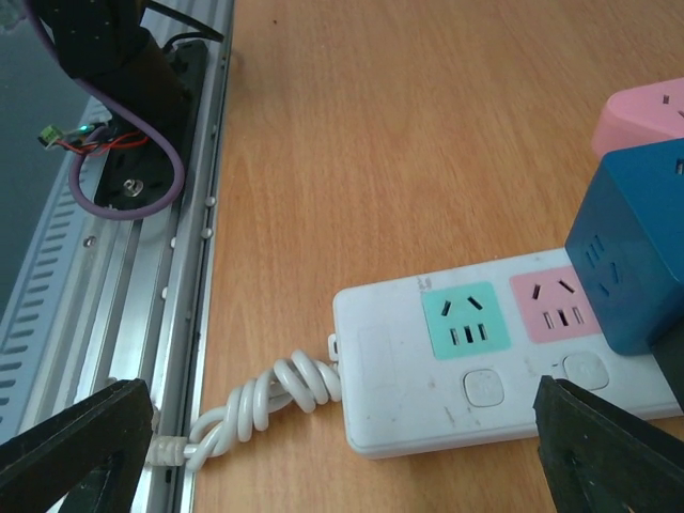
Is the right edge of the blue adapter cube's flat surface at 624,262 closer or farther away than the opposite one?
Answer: closer
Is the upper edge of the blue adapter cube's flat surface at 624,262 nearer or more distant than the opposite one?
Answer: nearer
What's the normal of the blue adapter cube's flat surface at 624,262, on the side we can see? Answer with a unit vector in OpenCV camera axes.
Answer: [-0.98, 0.17, 0.11]
